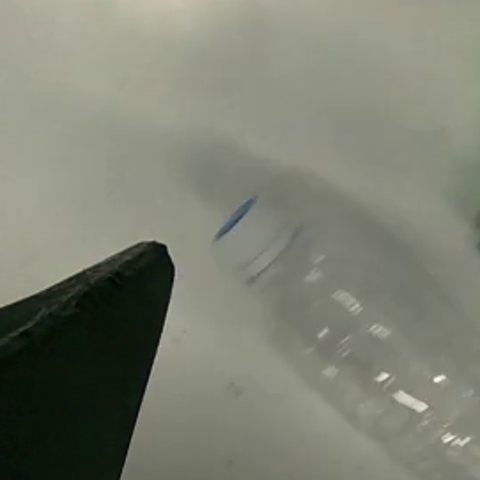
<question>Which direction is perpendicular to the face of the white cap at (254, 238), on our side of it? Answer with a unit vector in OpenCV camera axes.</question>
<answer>(0.01, 0.30, -0.95)</answer>
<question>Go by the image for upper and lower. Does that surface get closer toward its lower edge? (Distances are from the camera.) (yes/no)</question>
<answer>no</answer>
